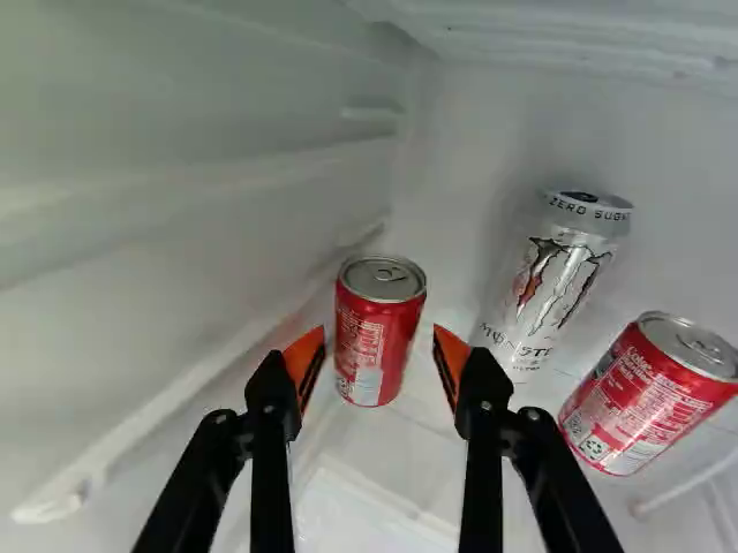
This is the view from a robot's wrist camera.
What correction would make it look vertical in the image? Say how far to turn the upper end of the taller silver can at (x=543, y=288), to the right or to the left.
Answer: turn it 30° left
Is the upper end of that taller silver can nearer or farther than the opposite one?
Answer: nearer
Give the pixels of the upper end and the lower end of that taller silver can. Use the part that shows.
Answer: (x=597, y=191) and (x=495, y=370)
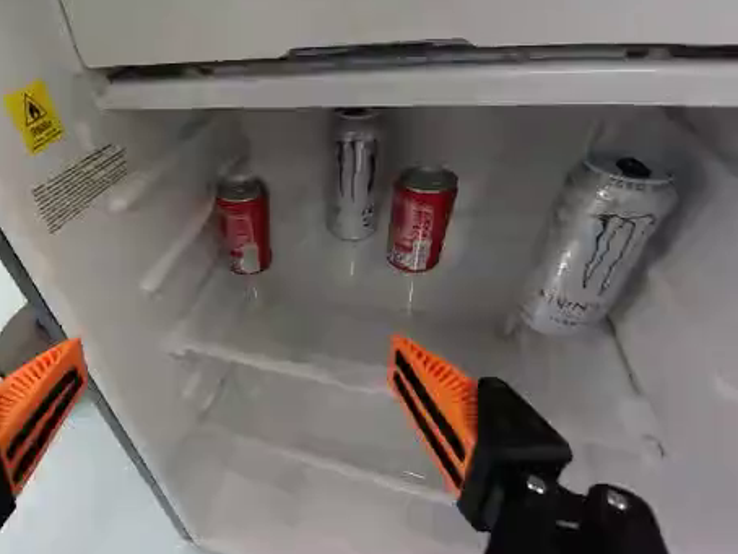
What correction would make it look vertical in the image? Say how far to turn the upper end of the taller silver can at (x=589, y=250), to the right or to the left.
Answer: turn it 25° left
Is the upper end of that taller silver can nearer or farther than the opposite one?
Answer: nearer
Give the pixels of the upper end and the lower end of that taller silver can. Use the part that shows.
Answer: (x=631, y=156) and (x=548, y=334)
